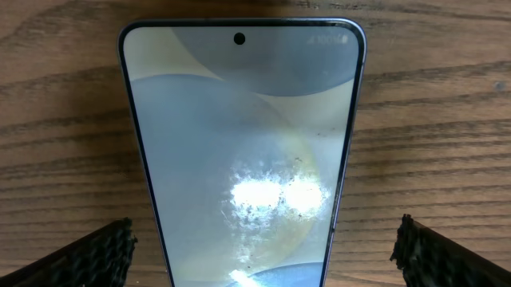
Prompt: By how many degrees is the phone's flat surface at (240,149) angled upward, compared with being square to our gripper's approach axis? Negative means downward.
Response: 0

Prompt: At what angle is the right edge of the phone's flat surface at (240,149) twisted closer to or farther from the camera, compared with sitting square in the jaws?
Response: Closer by 1°

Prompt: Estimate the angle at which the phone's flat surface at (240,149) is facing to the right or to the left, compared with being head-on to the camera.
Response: Left by 5°

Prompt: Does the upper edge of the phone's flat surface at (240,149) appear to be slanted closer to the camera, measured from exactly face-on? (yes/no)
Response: Yes

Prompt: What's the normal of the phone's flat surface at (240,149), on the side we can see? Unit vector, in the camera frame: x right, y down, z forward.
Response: x=-0.03, y=0.45, z=-0.89

